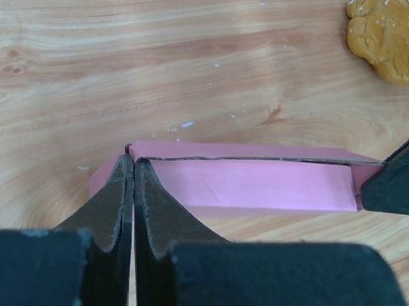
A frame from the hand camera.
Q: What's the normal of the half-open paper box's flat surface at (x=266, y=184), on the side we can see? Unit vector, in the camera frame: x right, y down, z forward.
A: x=0.45, y=-0.01, z=-0.89
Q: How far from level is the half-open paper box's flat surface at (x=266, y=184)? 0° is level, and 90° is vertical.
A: 7 deg.
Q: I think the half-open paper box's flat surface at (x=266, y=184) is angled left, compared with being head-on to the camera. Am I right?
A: No.
